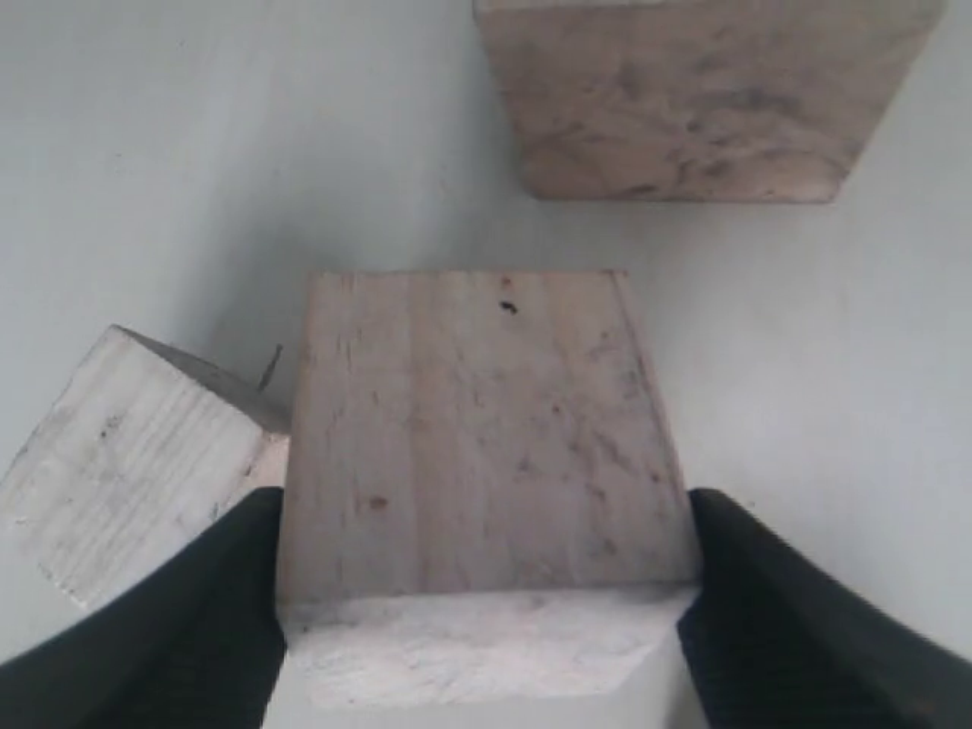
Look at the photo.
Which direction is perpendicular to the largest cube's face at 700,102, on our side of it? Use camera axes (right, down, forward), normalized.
[-0.11, 0.97, -0.21]
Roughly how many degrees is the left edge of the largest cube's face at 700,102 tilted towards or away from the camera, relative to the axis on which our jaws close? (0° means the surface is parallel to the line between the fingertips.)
away by 6 degrees
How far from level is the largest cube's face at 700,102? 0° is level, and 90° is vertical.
89 degrees
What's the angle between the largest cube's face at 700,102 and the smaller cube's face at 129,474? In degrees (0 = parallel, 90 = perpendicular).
87 degrees
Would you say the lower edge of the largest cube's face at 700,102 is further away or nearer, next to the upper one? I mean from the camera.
further away
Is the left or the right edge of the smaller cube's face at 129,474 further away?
left
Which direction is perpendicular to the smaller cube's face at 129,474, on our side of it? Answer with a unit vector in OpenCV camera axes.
[-0.19, -0.17, -0.97]
